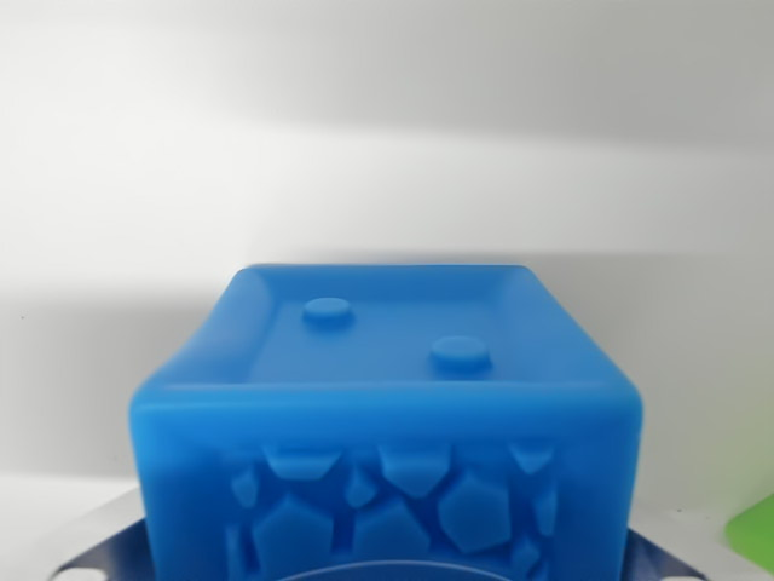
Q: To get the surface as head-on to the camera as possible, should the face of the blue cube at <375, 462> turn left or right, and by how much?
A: Turn it 1 degree left
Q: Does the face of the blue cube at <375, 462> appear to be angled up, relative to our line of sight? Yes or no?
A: No
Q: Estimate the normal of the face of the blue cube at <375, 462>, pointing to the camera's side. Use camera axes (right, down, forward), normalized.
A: x=0.03, y=0.29, z=-0.96
